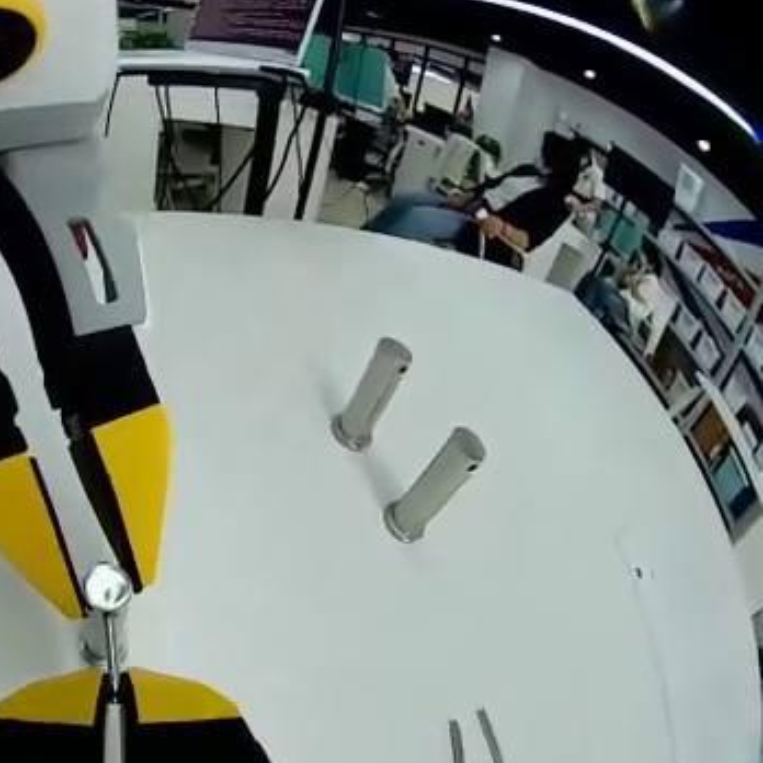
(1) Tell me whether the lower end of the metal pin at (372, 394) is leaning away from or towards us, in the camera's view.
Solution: Away
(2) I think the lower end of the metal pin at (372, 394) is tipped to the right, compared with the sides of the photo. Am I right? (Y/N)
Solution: N
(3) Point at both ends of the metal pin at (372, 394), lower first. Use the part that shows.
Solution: (342, 445) and (400, 343)
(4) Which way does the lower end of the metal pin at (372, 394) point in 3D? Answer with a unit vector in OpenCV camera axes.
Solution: [-0.45, 0.73, 0.52]
